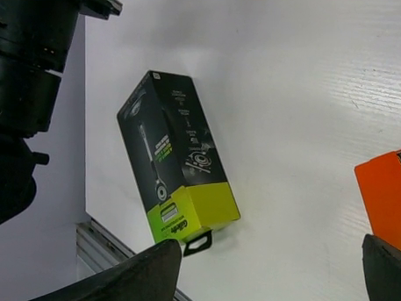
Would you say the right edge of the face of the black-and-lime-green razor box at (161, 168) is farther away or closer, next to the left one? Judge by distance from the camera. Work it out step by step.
Normal (right, down, forward): [-0.79, 0.04, -0.61]
Result: Closer
